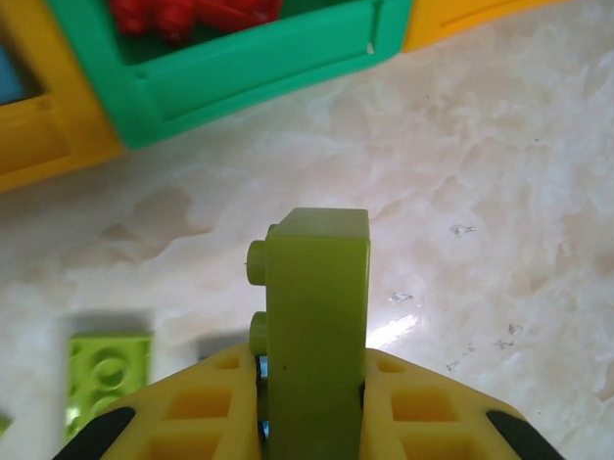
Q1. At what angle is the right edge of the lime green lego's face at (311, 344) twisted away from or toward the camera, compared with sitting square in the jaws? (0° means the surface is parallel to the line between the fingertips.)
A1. toward the camera by 4 degrees

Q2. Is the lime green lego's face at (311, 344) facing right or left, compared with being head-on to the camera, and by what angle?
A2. left by 4 degrees

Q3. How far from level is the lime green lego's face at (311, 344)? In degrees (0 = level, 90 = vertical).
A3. 22 degrees

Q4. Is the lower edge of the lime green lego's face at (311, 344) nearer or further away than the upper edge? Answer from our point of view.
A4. further away

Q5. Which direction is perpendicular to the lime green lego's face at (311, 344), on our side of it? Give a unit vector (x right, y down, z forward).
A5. [-0.07, 0.20, -0.98]

